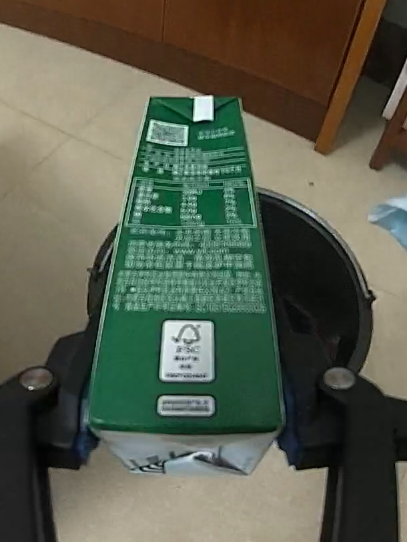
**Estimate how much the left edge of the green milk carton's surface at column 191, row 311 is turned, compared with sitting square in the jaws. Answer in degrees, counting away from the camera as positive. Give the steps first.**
Normal (right, down, forward): (0.01, -0.65, -0.76)
Line between the fingertips: (1.00, 0.00, 0.06)
Result: 2

